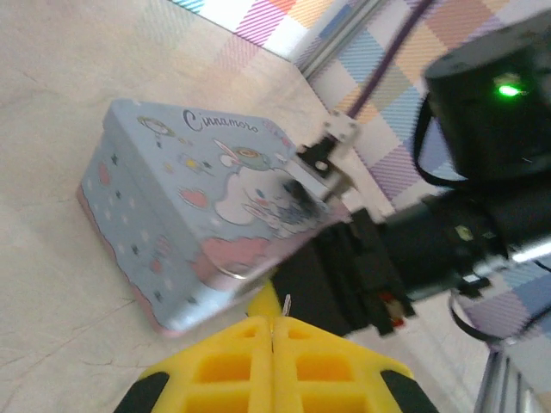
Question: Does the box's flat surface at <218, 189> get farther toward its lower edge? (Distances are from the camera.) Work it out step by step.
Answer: Normal (right, down, forward): [0.60, -0.63, -0.49]
Result: Nope.

